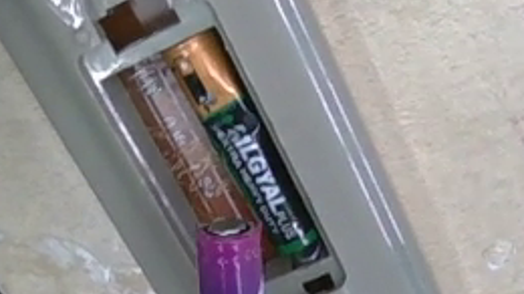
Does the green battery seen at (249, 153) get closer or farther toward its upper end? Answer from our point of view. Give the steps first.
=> Ends: upper (187, 38); lower (309, 264)
Axis, lower to upper (right, down, forward): x=-0.46, y=-0.85, z=-0.26
Result: Closer
